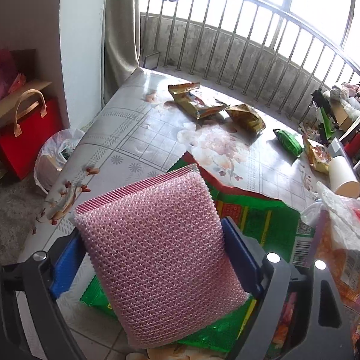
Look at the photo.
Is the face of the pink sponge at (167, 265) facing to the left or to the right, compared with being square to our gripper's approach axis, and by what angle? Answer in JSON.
{"direction": "right", "degrees": 10}
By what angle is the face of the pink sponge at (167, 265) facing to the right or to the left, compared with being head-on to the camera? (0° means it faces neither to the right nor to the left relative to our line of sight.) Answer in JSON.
{"direction": "right", "degrees": 14}
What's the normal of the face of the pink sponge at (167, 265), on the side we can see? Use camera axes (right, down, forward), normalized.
[0.29, -0.23, -0.93]
